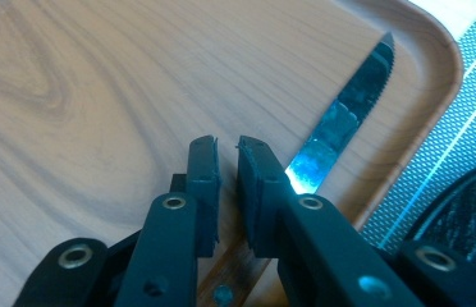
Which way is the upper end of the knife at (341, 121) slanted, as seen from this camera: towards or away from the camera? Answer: Away from the camera
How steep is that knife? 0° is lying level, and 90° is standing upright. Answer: 1 degree
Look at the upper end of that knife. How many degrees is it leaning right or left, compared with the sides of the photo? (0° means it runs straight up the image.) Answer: Right by 34 degrees
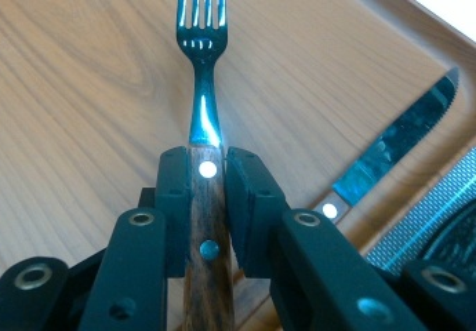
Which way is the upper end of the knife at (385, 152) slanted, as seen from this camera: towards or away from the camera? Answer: Away from the camera
